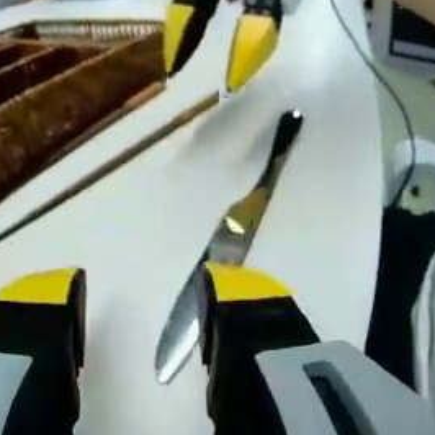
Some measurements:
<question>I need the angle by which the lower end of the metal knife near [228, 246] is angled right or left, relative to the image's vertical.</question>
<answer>31 degrees left</answer>
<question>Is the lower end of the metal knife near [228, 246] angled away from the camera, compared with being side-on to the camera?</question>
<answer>no</answer>
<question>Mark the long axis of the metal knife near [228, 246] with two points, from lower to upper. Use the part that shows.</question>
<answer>[140, 371] and [298, 111]</answer>
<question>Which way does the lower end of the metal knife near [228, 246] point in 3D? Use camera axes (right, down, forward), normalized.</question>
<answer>x=-0.41, y=0.63, z=-0.66</answer>
